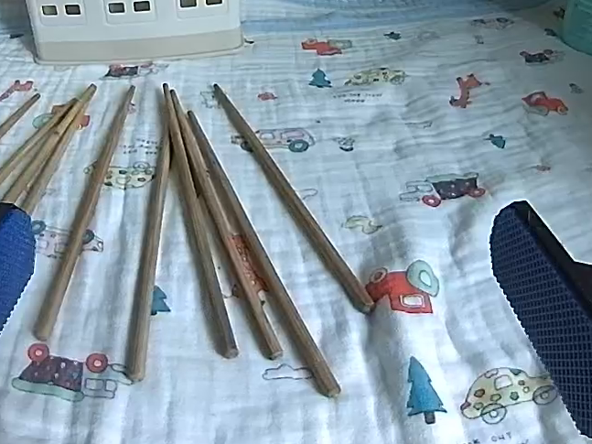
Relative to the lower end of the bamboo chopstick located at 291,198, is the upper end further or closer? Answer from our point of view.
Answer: further
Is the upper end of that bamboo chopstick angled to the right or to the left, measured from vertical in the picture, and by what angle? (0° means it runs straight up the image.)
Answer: 34 degrees to the left
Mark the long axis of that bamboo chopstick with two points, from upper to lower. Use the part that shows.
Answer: 214,83 and 369,311
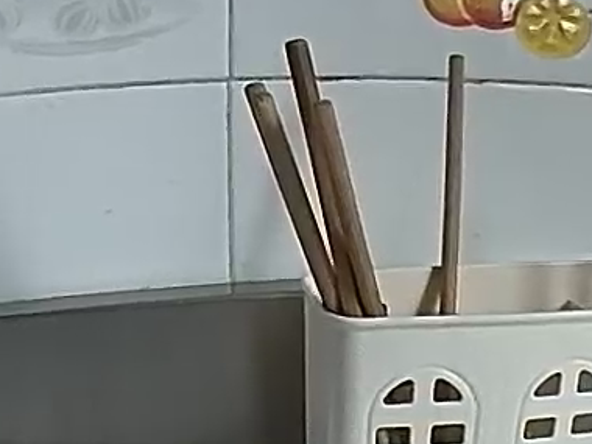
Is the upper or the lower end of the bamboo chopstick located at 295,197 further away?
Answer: the lower end
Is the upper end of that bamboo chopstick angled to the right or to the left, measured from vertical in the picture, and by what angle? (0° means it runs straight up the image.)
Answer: 20 degrees to the left
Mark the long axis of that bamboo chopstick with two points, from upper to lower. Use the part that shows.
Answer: 253,81 and 337,313
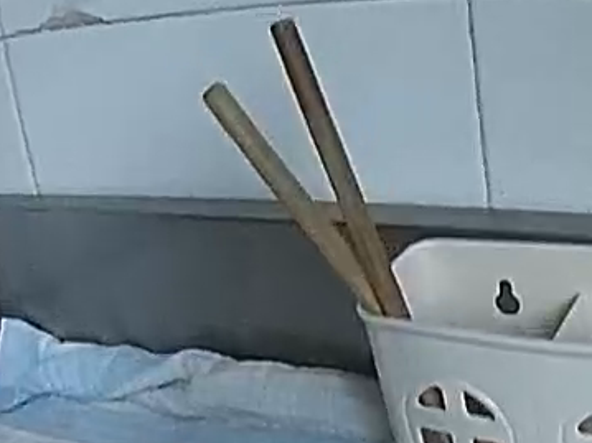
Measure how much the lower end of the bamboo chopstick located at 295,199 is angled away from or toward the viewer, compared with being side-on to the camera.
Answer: 16 degrees away from the viewer
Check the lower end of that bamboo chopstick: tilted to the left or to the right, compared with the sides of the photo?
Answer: to the right
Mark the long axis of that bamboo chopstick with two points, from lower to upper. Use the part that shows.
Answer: 383,311 and 209,86
